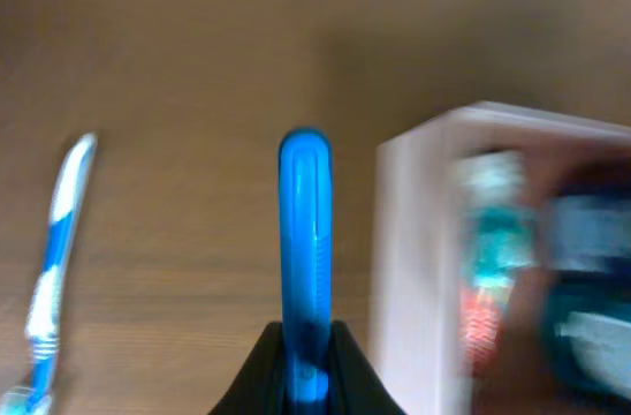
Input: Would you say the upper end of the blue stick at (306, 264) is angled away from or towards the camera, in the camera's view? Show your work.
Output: Ends: upper (306, 129); lower (306, 414)
Axis, lower to upper (right, down, forward): (0.00, -0.99, -0.16)
Result: Towards
